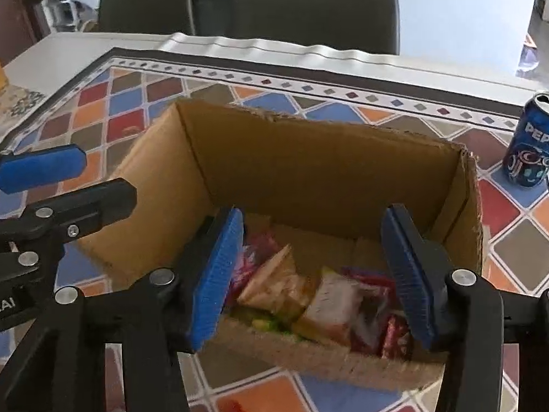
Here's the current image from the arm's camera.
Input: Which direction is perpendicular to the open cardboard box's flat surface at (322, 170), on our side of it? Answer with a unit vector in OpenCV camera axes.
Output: (-0.36, 0.77, -0.53)
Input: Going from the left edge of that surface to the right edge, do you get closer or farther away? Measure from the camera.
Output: Closer
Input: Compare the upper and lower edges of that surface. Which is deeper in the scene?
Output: Lower
